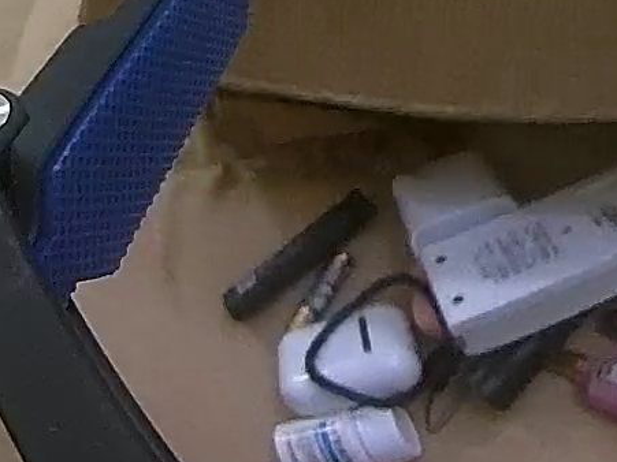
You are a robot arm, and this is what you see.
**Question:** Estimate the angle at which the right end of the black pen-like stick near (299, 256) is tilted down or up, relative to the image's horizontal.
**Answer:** up by 38 deg

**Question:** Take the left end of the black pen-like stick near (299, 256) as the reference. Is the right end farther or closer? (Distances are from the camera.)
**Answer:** closer

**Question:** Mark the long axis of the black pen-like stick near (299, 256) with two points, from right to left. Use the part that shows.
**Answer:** (371, 198) and (227, 312)

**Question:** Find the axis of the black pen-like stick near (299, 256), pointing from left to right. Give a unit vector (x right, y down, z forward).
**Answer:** (0.75, -0.65, -0.11)

